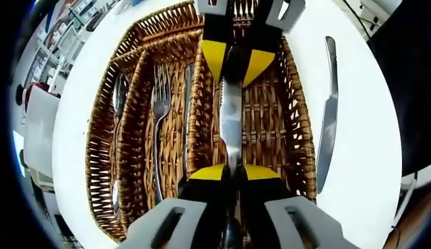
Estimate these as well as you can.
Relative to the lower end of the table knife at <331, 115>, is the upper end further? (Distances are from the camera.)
Yep
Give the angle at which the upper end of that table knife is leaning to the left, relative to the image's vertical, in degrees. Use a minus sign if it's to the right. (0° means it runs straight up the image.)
-6
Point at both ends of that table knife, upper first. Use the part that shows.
<330, 36> and <313, 191>
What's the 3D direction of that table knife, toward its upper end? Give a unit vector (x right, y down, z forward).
[0.38, -0.91, 0.13]
